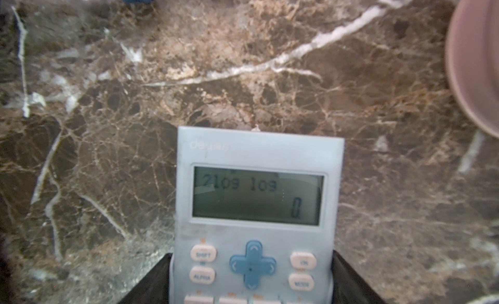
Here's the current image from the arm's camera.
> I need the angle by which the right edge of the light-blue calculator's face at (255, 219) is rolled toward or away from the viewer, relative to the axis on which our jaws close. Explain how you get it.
Normal (right, down, forward): x=-0.01, y=0.06, z=-1.00
Line between the fingertips: x=1.00, y=0.00, z=0.02
Result: 2° toward
